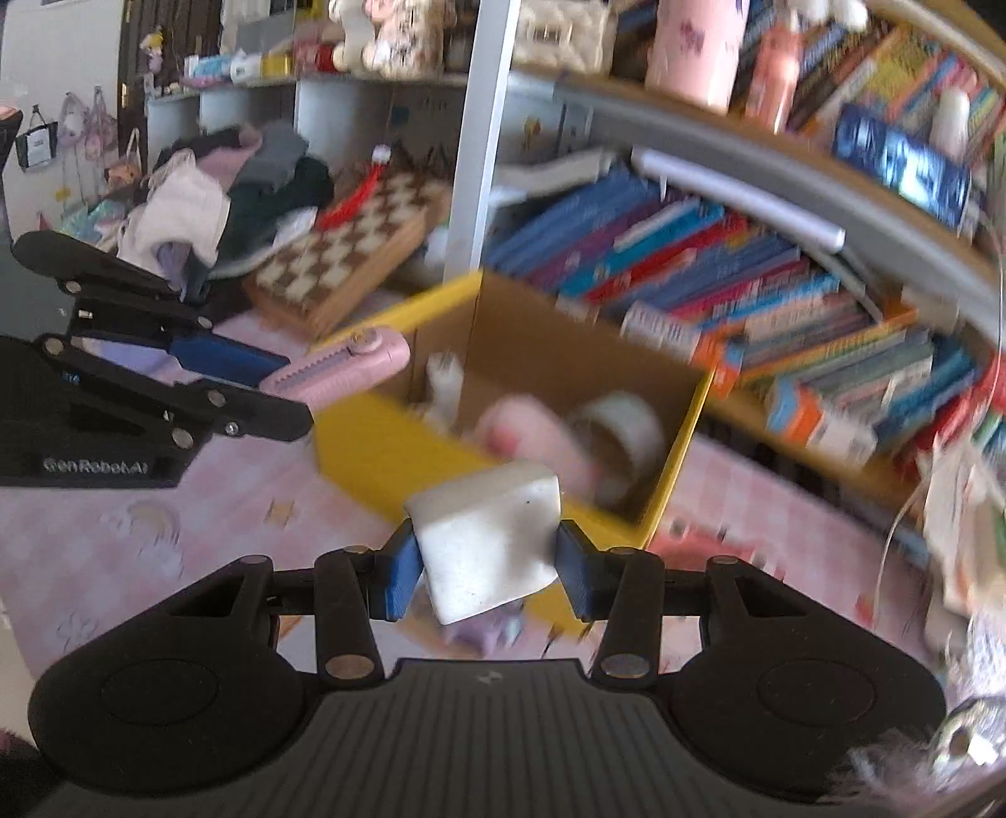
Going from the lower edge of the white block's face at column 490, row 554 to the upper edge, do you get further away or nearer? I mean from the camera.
nearer

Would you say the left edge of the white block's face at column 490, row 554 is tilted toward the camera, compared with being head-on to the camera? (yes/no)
yes

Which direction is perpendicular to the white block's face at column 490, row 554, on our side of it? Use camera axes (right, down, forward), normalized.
x=0.32, y=0.21, z=-0.92

